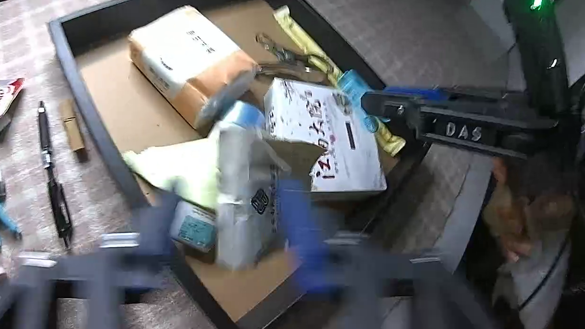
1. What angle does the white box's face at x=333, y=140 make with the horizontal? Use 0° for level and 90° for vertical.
1°
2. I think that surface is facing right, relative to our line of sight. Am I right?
Yes
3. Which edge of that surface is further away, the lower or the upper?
Upper
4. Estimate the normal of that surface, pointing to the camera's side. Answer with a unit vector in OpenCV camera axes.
(0.43, -0.32, -0.84)
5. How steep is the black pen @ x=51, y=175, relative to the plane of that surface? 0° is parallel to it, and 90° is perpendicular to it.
0°
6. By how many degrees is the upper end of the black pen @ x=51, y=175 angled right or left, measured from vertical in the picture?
12° left
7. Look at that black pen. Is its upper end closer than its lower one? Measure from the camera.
No
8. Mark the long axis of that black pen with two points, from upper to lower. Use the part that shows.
x=40, y=101 and x=71, y=248
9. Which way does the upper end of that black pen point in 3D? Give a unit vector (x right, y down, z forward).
(-0.45, -0.89, 0.10)
